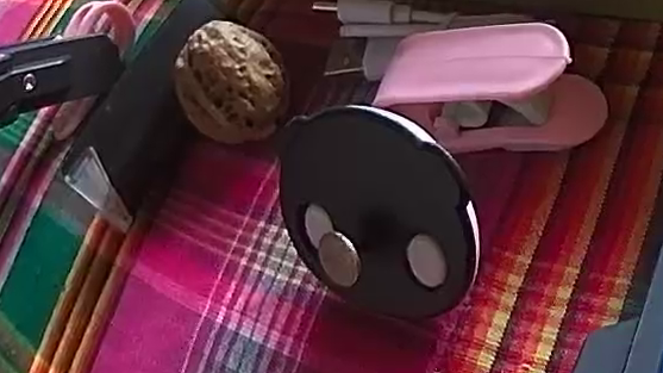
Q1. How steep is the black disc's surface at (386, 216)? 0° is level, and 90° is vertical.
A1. 50°.

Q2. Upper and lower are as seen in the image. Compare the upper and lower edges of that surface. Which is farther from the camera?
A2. Lower.

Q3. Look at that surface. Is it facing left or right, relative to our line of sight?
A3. Left.

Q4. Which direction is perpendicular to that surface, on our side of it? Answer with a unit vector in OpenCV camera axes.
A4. x=-0.63, y=0.30, z=-0.72

